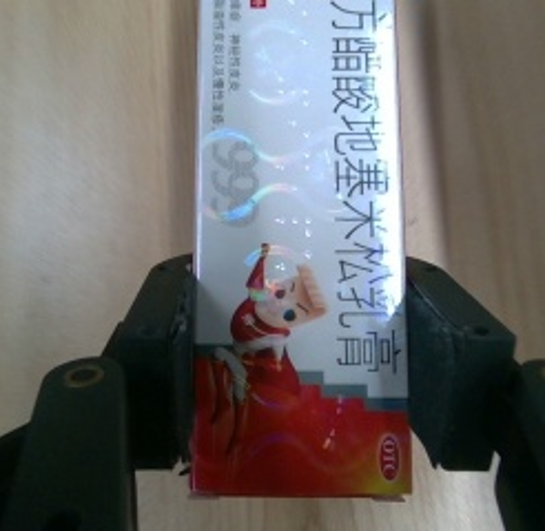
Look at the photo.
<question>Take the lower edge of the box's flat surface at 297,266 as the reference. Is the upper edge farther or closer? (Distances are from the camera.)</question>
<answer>farther</answer>
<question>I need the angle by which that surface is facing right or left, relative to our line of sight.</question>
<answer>right by 4°</answer>
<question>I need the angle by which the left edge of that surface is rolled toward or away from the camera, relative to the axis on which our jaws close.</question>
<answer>away from the camera by 2°</answer>
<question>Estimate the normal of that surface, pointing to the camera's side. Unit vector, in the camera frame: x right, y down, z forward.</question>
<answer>[0.01, -0.17, -0.99]</answer>
